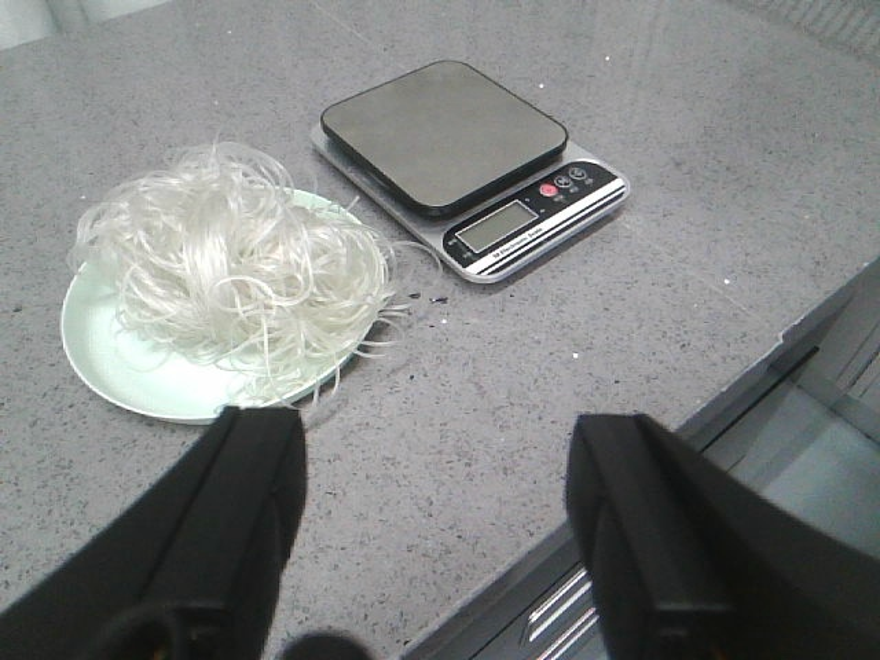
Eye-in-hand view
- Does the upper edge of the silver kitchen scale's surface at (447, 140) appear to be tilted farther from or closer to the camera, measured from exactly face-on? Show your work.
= Normal (right, down, forward): (0.02, -0.63, -0.78)
Result: farther from the camera
